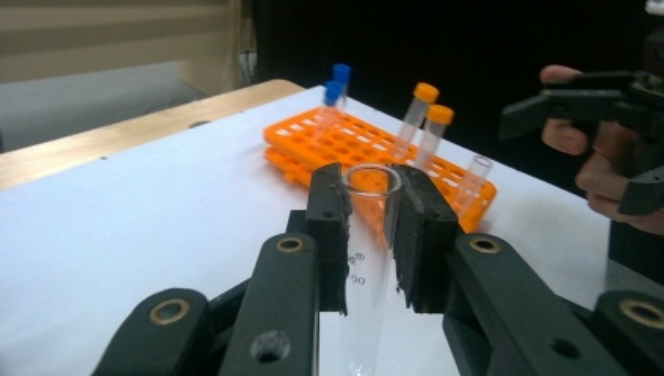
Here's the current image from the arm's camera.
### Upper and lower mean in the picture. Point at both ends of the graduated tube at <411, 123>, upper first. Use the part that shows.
<429, 85> and <394, 159>

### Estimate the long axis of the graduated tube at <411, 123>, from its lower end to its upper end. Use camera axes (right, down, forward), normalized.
[0.24, -0.71, -0.66]

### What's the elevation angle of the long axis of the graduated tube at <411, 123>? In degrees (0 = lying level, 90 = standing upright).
82 degrees

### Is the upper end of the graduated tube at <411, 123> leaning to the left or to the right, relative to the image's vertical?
right

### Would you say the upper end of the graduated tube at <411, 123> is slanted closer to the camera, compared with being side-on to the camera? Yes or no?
yes

